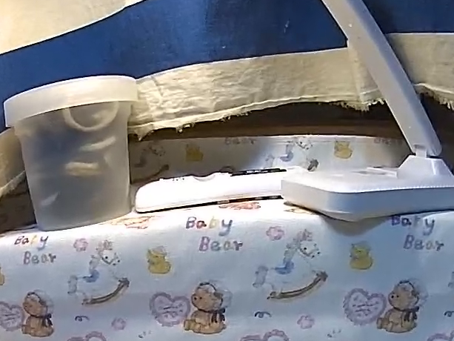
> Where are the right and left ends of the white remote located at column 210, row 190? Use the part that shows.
column 287, row 184 and column 132, row 199
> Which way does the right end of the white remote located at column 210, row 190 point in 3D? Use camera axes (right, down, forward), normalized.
x=0.99, y=-0.09, z=0.06
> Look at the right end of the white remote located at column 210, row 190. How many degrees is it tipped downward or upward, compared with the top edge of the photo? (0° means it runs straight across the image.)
Up by 6°
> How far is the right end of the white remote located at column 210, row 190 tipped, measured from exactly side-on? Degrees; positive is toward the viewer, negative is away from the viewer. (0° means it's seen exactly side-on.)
-1
